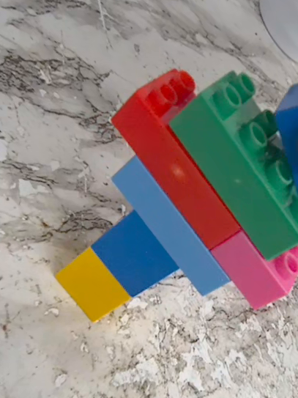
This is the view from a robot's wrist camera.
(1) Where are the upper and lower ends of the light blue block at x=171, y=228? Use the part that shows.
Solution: x=123, y=165 and x=218, y=290
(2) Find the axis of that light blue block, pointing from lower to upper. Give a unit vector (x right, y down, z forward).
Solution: [-0.63, -0.78, -0.06]
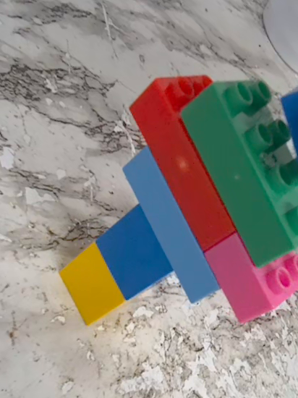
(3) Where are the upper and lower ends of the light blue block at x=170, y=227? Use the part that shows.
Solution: x=132, y=155 and x=207, y=296
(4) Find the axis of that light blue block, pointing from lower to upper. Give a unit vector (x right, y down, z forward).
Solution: [-0.49, -0.87, 0.09]
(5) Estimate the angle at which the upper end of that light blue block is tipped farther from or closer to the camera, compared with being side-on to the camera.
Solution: Farther by 1°.
